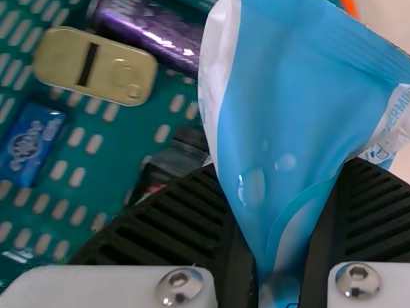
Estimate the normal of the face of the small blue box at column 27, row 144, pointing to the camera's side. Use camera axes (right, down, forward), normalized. x=-0.02, y=0.00, z=-1.00
